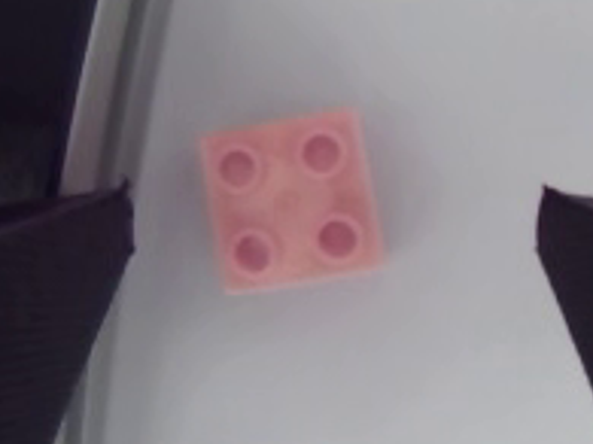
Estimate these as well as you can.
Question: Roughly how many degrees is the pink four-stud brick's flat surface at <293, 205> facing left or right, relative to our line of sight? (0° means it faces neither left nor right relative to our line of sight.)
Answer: 8 deg left

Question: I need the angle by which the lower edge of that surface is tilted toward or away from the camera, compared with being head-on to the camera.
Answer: 2 deg toward the camera

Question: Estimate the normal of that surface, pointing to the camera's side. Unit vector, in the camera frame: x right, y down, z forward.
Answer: [-0.13, 0.00, -0.99]

